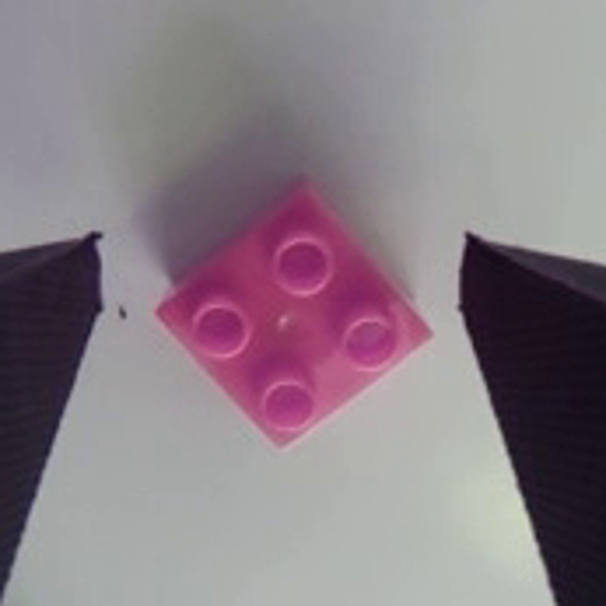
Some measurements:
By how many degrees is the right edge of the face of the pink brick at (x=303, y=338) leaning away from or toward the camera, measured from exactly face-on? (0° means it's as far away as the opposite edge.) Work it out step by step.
Normal (right, down, forward): [0.02, -0.06, -1.00]
Result: Away from the camera by 1 degree.
